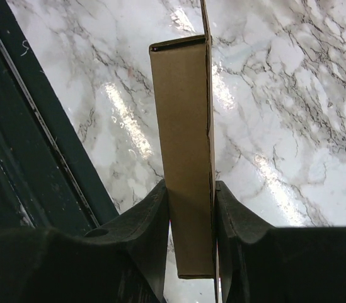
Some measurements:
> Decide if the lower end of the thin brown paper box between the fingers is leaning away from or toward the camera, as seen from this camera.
away
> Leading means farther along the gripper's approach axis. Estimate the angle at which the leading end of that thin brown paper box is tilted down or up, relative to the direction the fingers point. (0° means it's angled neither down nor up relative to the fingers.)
up by 61°
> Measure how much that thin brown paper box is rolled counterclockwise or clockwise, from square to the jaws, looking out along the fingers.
counterclockwise by 1°
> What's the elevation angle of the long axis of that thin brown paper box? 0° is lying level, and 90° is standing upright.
19°
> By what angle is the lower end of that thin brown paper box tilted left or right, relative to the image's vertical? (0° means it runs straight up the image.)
right by 3°
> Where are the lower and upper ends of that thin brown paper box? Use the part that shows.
195,279 and 179,0
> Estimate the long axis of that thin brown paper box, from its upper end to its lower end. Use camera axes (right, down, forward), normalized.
[0.08, 0.93, 0.35]
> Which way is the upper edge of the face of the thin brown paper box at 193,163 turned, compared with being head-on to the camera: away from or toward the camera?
toward
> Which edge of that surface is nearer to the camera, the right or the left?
right
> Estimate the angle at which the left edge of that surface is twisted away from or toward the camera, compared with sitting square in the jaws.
away by 6°
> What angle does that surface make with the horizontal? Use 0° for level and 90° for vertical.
19°
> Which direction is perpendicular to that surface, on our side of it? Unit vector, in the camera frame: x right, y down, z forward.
[-0.21, 0.35, -0.91]
